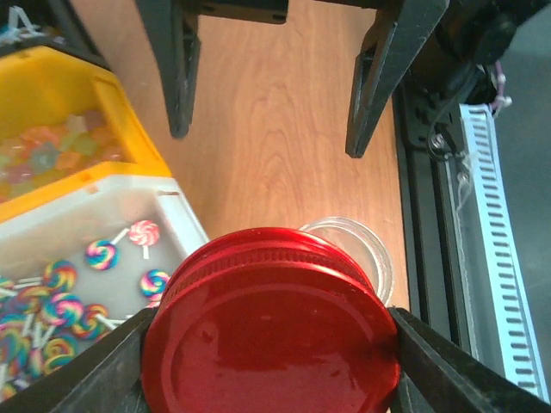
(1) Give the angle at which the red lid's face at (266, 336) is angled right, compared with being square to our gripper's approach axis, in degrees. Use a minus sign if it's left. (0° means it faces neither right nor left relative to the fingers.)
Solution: 3
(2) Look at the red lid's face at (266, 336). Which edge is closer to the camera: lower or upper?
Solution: Upper
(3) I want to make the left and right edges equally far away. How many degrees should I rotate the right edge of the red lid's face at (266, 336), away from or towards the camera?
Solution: Turn it towards the camera by 3°
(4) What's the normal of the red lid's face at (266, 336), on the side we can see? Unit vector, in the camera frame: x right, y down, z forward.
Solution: (0.06, 0.28, -0.96)
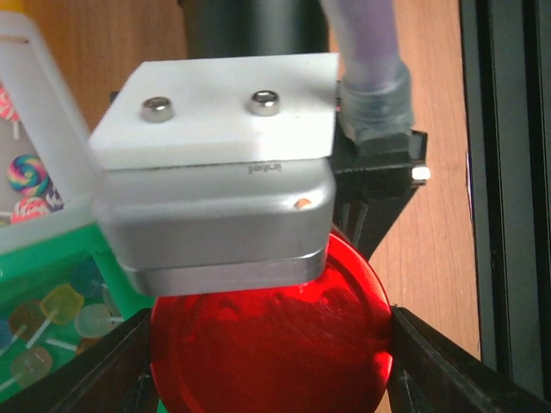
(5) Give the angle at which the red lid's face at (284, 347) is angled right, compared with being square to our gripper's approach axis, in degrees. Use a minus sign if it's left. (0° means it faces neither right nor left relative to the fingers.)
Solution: 1
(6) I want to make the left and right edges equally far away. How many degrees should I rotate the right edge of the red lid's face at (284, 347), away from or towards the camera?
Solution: Turn it towards the camera by 3°
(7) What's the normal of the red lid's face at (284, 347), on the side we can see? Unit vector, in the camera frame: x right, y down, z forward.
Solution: (0.02, -0.03, -1.00)
